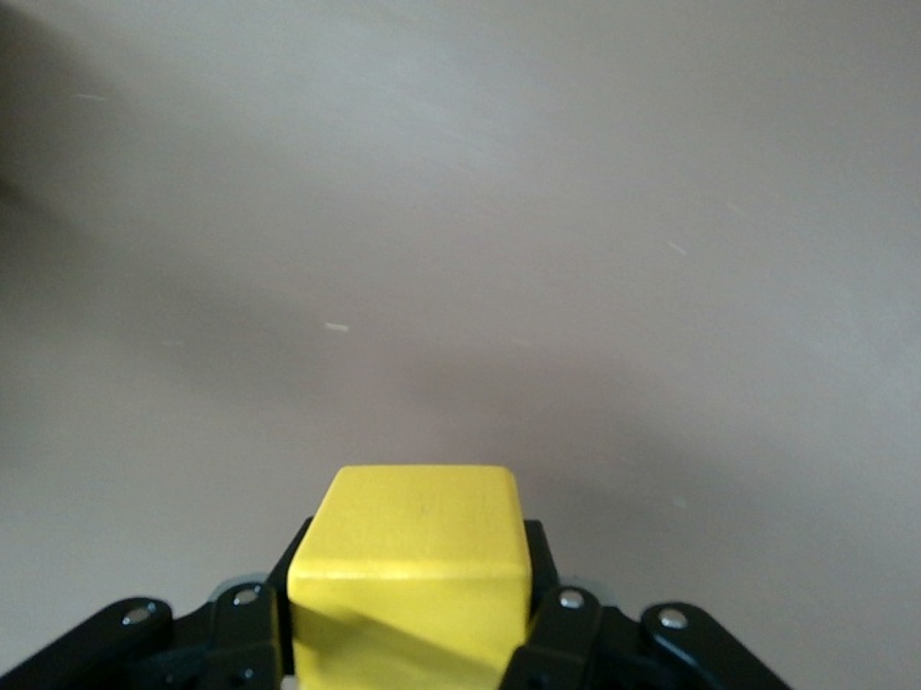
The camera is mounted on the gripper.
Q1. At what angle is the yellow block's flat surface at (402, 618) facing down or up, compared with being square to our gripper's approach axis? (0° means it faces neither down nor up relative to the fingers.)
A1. down by 4 degrees

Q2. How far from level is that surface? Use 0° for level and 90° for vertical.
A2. 4 degrees

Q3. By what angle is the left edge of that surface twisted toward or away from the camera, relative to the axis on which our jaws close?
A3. away by 2 degrees

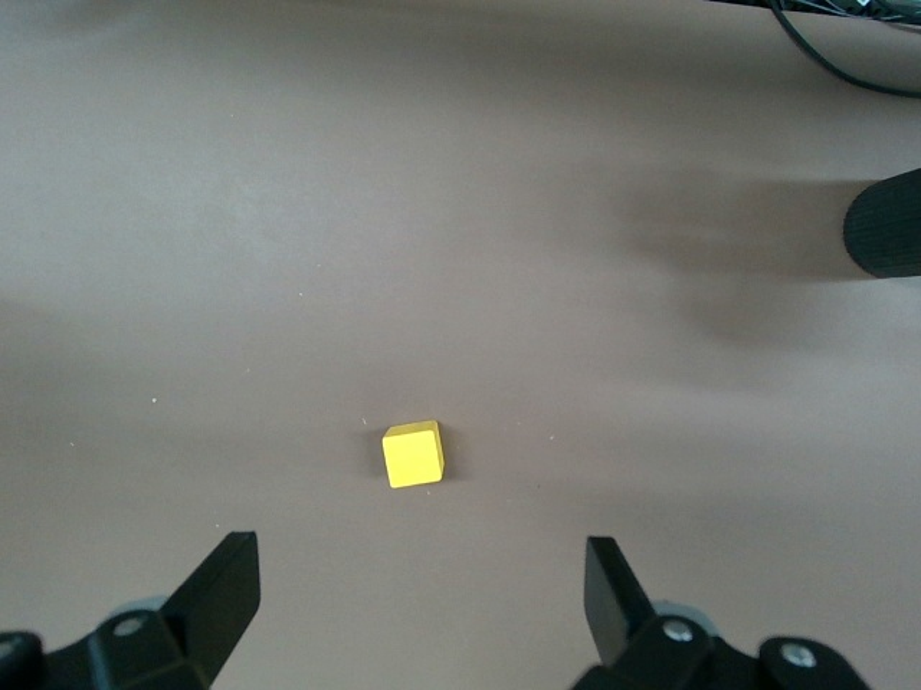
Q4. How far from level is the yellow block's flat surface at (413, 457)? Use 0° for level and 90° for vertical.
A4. 2 degrees

